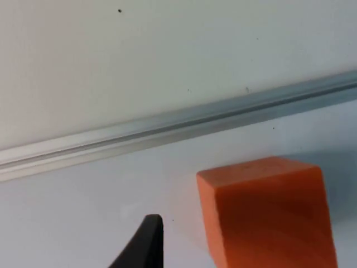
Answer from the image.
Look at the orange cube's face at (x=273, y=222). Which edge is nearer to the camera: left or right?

Left

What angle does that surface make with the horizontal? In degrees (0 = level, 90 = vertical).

1 degree

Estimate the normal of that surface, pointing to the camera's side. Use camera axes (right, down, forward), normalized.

(0.08, 0.00, -1.00)

